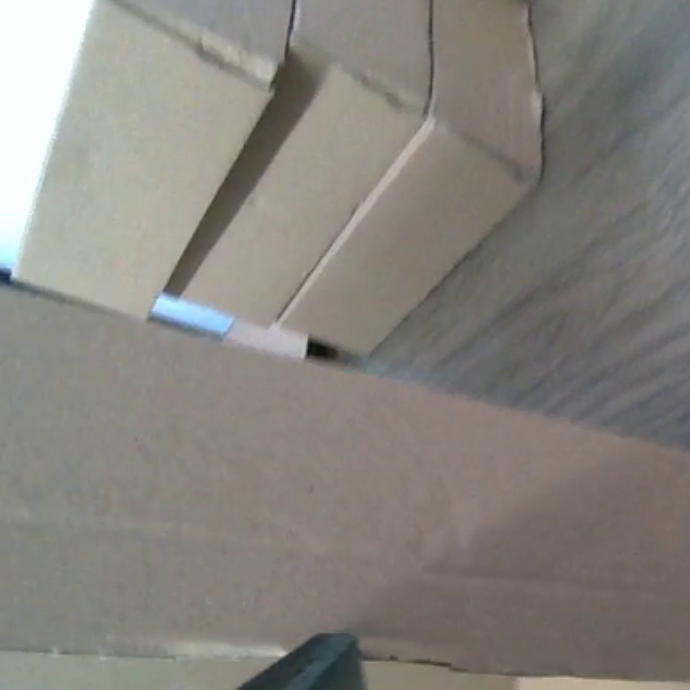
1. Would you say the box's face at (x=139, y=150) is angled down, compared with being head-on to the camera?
yes
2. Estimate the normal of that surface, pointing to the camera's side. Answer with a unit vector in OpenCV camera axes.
[-0.02, 0.84, -0.54]
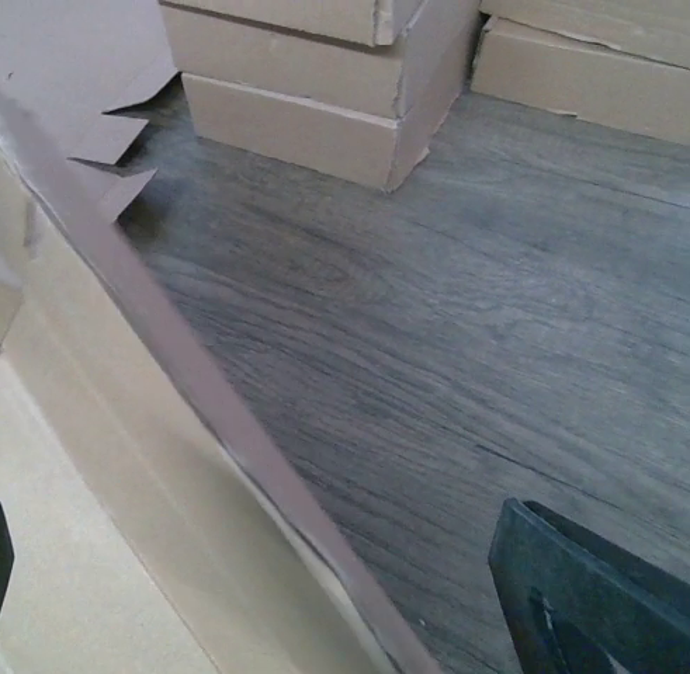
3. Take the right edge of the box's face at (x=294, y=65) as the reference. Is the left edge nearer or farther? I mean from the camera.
farther
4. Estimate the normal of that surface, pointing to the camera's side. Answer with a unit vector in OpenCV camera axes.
[-0.40, 0.82, -0.41]
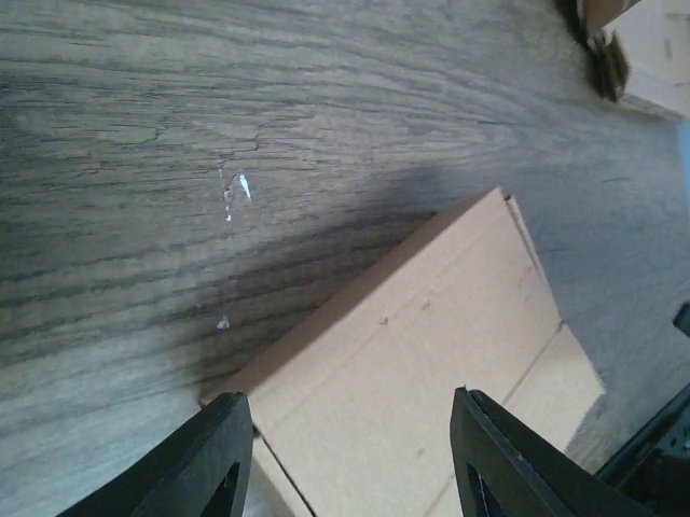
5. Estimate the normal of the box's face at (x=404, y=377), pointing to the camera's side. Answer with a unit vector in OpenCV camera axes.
[0.55, -0.13, -0.83]
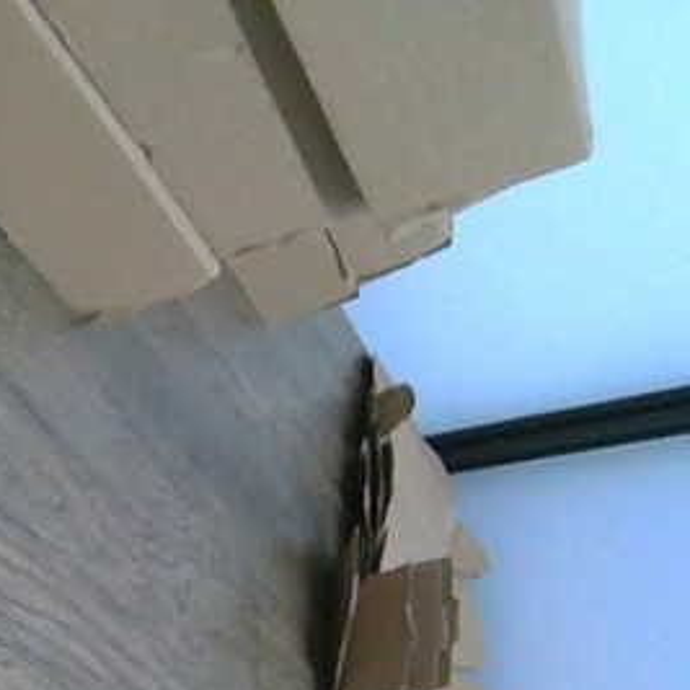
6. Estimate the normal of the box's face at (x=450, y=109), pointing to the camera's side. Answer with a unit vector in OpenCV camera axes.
[-0.03, 0.79, -0.61]
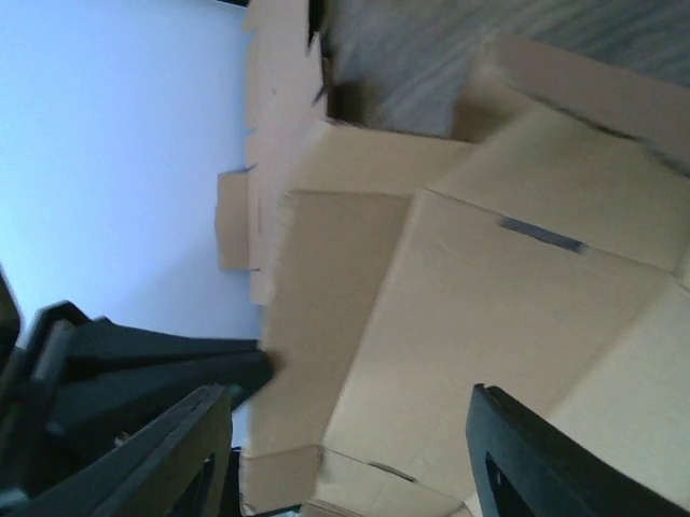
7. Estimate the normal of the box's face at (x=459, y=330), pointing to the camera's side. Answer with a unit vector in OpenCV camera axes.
[-0.14, 0.56, -0.81]
